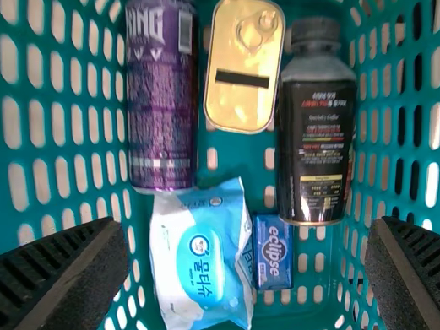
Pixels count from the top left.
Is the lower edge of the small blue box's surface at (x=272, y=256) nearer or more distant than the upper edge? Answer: More distant.
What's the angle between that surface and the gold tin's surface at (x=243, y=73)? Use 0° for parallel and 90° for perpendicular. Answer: 1°.
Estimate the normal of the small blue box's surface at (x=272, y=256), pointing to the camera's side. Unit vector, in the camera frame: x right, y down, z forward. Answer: (-0.10, 0.08, -0.99)
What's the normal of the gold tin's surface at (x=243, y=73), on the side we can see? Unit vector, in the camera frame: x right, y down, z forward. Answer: (-0.09, 0.08, -0.99)
